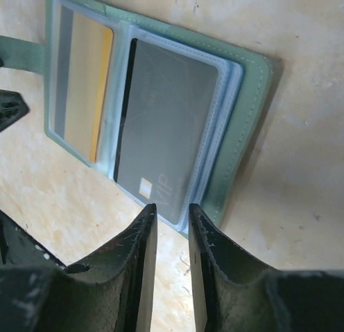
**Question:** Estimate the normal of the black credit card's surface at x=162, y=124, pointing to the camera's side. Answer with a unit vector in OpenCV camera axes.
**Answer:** (-0.62, 0.26, -0.74)

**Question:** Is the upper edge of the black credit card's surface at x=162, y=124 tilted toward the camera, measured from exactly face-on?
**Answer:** Yes.

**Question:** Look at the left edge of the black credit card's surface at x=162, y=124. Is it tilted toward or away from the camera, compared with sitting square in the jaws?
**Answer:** Away.

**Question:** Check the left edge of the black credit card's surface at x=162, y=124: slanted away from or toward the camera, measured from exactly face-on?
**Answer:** Away.

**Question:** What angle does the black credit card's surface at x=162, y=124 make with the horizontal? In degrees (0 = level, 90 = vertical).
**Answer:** 1°.

